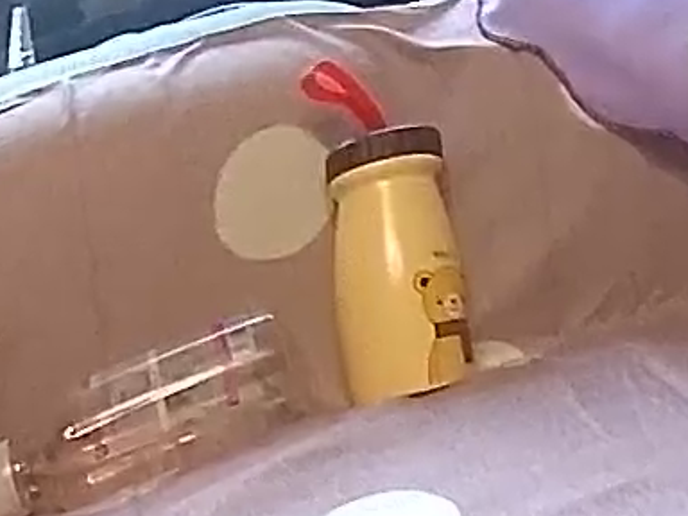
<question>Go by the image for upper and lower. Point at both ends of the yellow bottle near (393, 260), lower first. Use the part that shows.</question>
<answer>(408, 397) and (385, 124)</answer>
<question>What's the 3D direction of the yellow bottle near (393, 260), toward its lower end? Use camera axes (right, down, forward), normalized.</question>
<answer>(0.14, 0.95, -0.27)</answer>
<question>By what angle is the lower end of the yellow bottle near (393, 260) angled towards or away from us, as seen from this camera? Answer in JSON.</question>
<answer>{"direction": "towards", "degrees": 15}</answer>
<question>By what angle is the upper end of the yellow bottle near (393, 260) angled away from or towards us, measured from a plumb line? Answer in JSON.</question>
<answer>{"direction": "away", "degrees": 31}</answer>
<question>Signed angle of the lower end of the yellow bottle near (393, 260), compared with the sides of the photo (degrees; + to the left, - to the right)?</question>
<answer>-5</answer>
